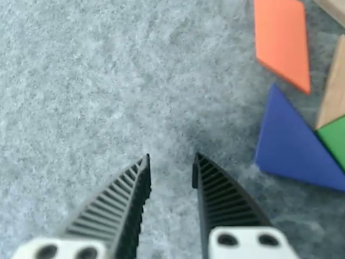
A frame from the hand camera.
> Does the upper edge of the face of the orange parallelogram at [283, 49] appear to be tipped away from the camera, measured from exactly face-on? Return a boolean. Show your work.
Normal (right, down, forward): x=-0.34, y=-0.13, z=-0.93
Result: true
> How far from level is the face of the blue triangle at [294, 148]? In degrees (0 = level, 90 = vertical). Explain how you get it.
Normal (right, down, forward): x=-0.36, y=-0.14, z=-0.92
Up: x=-0.36, y=-0.12, z=-0.92
Result: 1 degree
